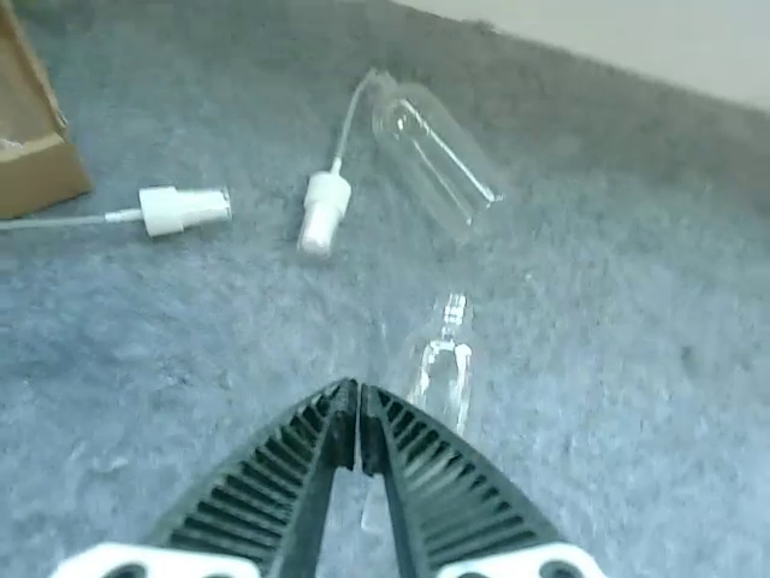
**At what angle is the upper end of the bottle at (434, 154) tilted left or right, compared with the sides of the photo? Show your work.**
Ends: upper (374, 75); lower (490, 228)
Result: Left by 37°

